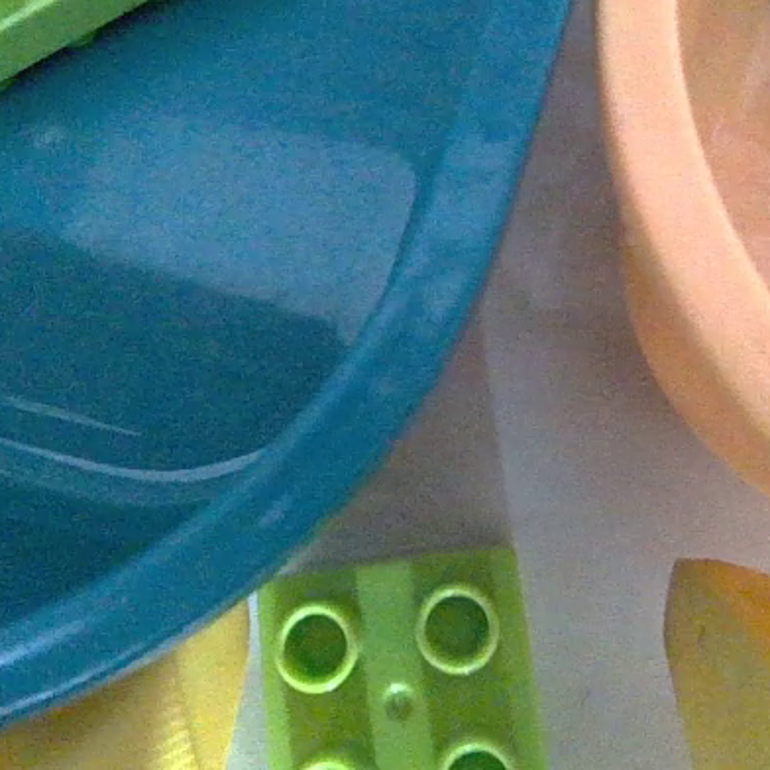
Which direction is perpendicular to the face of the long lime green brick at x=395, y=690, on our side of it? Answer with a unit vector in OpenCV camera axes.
x=-0.13, y=-0.14, z=-0.98
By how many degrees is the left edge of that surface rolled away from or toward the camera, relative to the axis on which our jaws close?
Away from the camera by 3°.
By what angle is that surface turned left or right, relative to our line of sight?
Left by 7°.
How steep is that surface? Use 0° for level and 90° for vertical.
1°.
